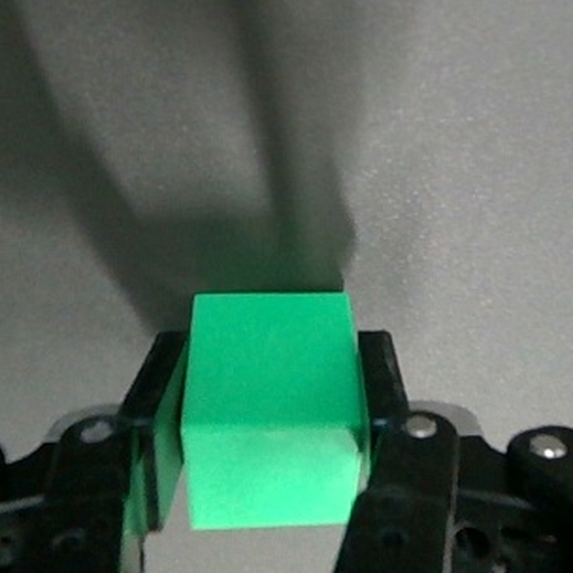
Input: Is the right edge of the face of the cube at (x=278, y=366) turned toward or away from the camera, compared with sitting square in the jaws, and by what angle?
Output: 5 deg away.
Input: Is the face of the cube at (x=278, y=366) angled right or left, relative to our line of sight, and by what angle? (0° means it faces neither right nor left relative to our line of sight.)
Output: 2 deg right.
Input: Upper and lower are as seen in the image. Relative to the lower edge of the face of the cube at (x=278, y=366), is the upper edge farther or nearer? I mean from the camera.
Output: Farther.
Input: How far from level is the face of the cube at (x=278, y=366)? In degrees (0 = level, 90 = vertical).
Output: 89 deg.
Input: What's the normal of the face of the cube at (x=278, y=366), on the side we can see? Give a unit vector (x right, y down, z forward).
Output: [0.03, -0.72, -0.70]
